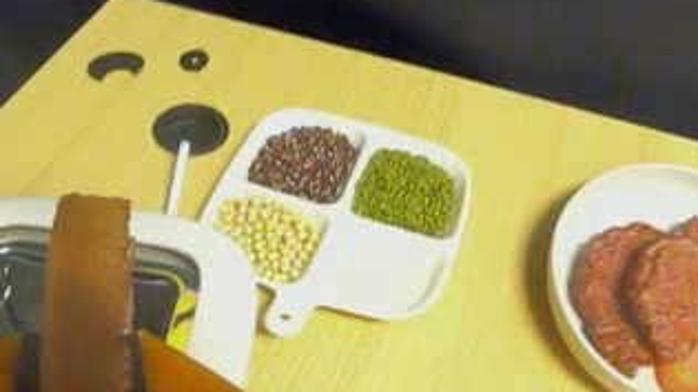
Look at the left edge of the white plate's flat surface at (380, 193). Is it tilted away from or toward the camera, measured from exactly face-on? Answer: Toward the camera
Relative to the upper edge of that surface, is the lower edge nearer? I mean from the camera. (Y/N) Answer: Y
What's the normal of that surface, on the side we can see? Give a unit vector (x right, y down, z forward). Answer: [0.16, -0.60, -0.79]
